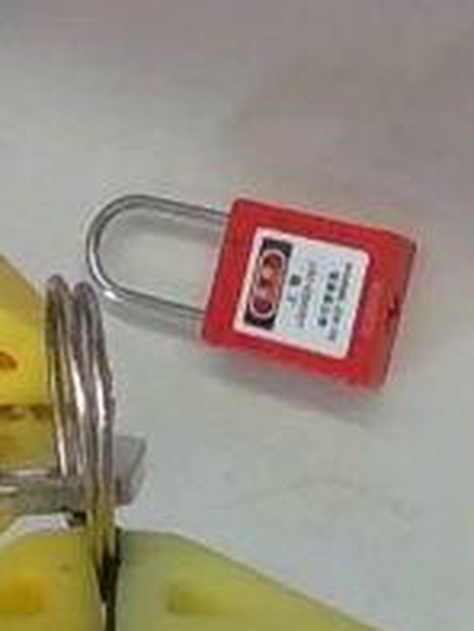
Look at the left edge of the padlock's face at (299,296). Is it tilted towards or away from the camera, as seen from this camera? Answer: away from the camera
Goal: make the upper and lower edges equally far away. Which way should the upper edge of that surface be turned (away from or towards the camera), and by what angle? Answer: turn it towards the camera by 4 degrees
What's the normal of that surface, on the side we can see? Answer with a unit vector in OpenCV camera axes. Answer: x=-0.31, y=-0.05, z=-0.95
